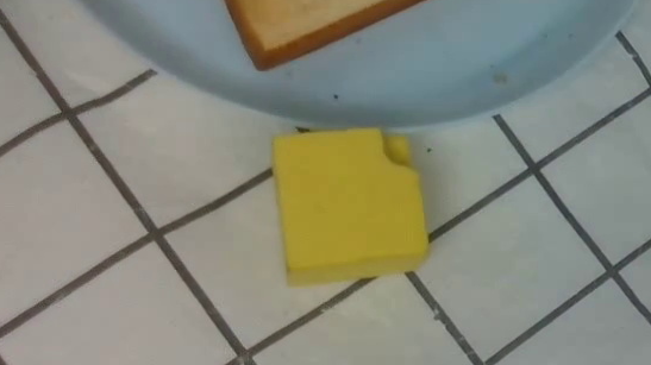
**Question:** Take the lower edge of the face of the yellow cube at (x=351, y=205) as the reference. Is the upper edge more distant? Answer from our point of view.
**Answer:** yes

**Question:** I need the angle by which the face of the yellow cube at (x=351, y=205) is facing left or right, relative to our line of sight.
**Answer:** right by 3°

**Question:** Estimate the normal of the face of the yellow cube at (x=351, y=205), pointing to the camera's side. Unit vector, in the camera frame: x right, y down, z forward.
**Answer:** x=0.04, y=-0.26, z=-0.97

